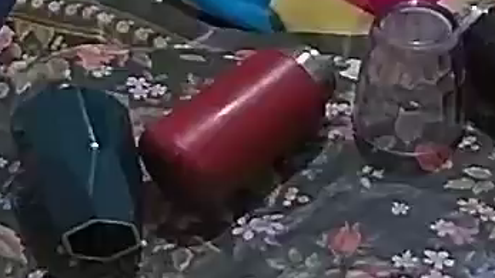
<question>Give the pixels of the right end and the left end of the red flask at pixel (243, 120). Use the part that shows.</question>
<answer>(327, 54) and (158, 182)</answer>
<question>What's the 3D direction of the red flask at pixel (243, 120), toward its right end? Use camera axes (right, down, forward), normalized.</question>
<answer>[0.68, -0.58, 0.45]</answer>
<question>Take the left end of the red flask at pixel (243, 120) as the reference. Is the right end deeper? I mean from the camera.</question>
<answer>Yep</answer>
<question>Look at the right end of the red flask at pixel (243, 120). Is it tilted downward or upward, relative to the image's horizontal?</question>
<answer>Up</answer>
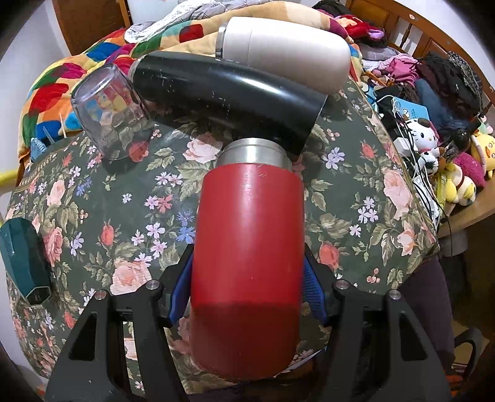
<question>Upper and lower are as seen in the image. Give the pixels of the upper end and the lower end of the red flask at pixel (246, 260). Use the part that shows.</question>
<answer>(252, 138) and (239, 379)</answer>
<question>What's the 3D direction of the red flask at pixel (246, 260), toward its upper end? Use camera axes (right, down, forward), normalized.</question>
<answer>[0.06, -0.95, 0.30]</answer>
